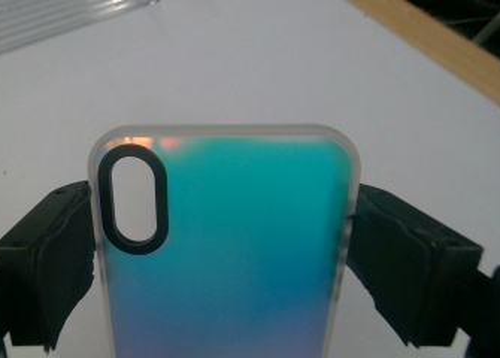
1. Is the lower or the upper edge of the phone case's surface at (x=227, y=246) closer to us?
upper
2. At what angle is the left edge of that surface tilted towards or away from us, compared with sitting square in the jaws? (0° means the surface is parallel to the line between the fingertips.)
2° away
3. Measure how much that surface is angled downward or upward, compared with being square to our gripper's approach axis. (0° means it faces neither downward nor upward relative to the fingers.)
0°
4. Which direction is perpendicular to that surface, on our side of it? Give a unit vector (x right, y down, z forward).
x=0.15, y=0.30, z=-0.94
